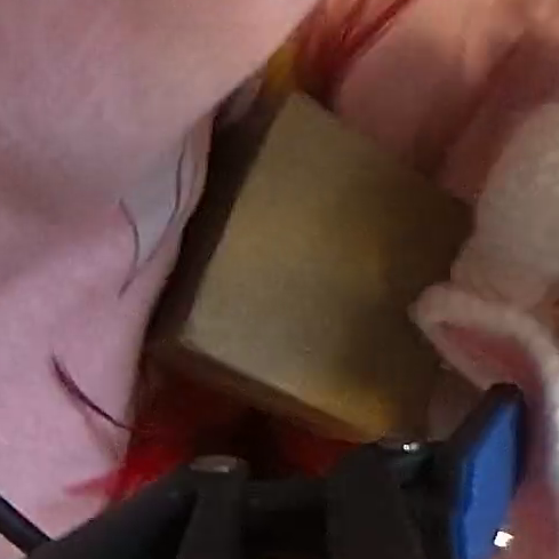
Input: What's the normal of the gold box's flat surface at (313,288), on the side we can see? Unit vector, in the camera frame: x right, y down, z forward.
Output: [0.33, -0.10, -0.94]
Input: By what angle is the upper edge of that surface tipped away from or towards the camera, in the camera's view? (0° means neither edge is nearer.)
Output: Away by 6 degrees
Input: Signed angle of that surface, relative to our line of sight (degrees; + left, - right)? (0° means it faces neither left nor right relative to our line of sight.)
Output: -22
